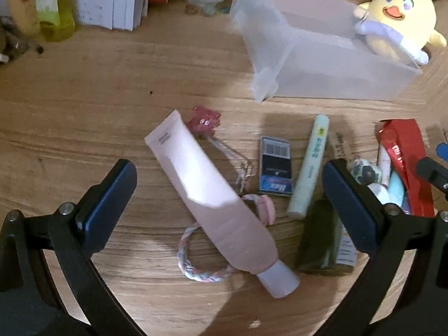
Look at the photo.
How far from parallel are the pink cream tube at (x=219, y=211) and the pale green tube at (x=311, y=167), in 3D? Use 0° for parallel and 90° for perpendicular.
66°
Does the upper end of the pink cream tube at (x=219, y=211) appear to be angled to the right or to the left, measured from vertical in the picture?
to the left
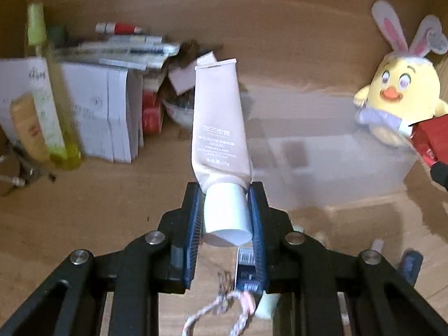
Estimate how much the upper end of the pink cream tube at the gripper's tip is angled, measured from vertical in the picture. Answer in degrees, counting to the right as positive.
-5
